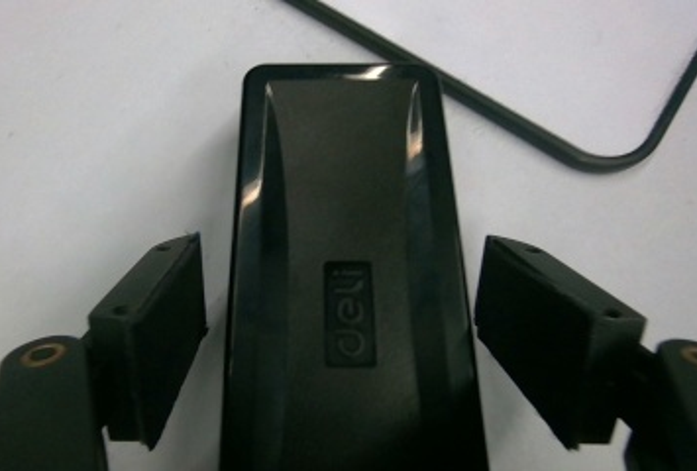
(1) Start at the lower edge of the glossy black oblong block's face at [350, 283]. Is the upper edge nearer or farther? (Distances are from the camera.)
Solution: Farther
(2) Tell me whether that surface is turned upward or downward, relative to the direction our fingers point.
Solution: Upward
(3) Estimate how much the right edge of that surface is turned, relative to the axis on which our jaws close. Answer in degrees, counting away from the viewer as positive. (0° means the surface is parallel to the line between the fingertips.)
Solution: -1
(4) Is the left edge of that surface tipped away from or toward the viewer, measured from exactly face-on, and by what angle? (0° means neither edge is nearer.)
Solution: Toward the viewer by 5 degrees
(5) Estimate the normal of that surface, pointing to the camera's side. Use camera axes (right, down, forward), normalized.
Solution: x=0.08, y=-0.33, z=-0.94
